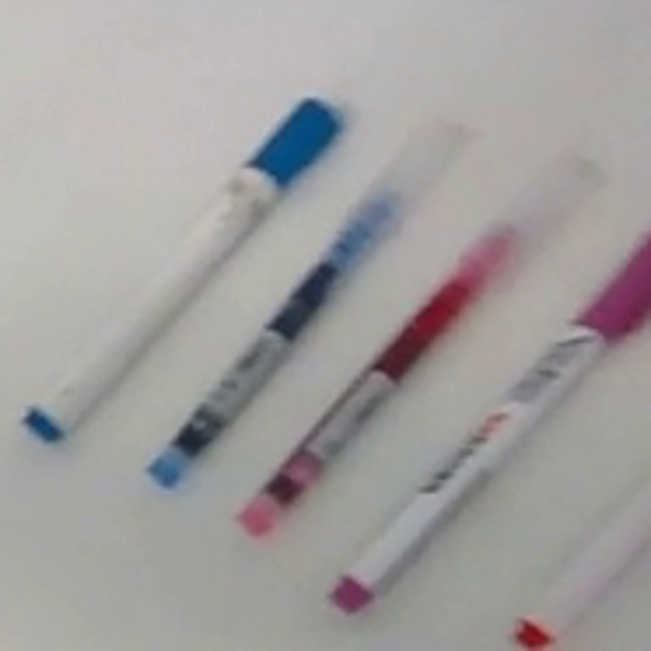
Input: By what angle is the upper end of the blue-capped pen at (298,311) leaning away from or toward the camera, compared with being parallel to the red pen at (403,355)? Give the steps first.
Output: Ends: upper (453,120); lower (160,482)
Axis, lower to upper (right, down, forward): x=0.55, y=-0.73, z=0.40
Other ends: upper (582,158); lower (245,529)
Other axis, lower to upper: x=0.60, y=-0.70, z=0.38
Result: 1 degree away from the camera
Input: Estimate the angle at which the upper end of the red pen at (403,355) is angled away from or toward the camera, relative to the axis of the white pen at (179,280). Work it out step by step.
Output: Ends: upper (582,158); lower (245,529)
Axis, lower to upper (right, down, forward): x=0.60, y=-0.70, z=0.38
Other ends: upper (327,104); lower (43,439)
Other axis, lower to upper: x=0.59, y=-0.74, z=0.32
Result: 4 degrees away from the camera
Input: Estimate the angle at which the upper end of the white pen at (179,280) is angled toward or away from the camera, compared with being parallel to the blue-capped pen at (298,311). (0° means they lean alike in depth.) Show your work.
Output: Ends: upper (327,104); lower (43,439)
Axis, lower to upper (right, down, forward): x=0.59, y=-0.74, z=0.32
Other ends: upper (453,120); lower (160,482)
Other axis, lower to upper: x=0.55, y=-0.73, z=0.40
Result: 5 degrees toward the camera
